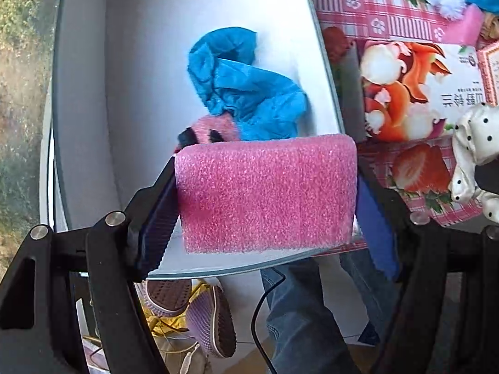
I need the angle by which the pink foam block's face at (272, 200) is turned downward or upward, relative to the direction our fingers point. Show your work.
Normal (right, down, forward): (-0.03, 0.23, -0.97)
Fingers: (0.04, -0.57, 0.82)
Result: up by 22 deg
